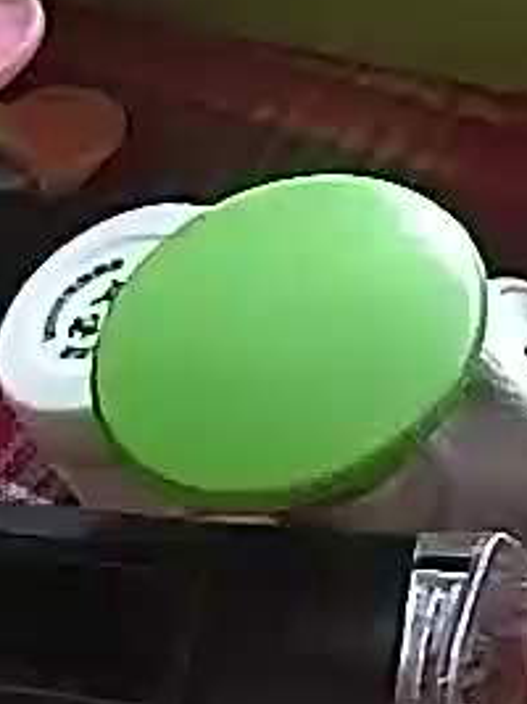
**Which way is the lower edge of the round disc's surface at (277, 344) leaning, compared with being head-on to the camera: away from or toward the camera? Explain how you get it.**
Normal (right, down, forward): x=-0.31, y=-0.62, z=-0.72
Result: Toward

